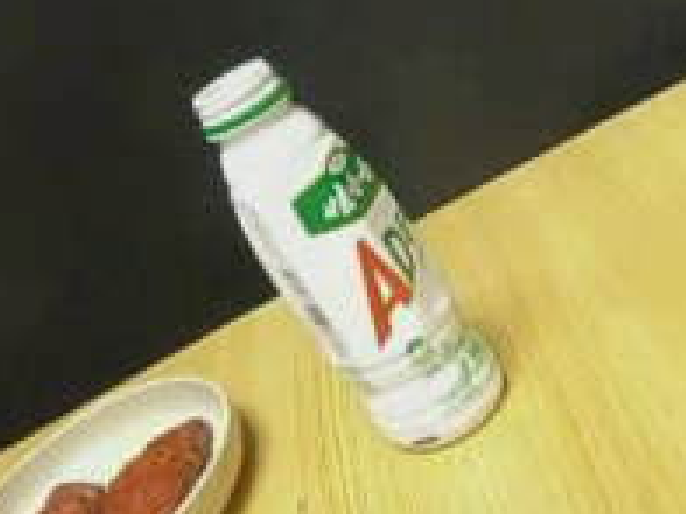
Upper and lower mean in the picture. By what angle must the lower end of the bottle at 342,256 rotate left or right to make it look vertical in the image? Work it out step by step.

Ends: lower 465,438; upper 223,72
Result: turn it left by 34°

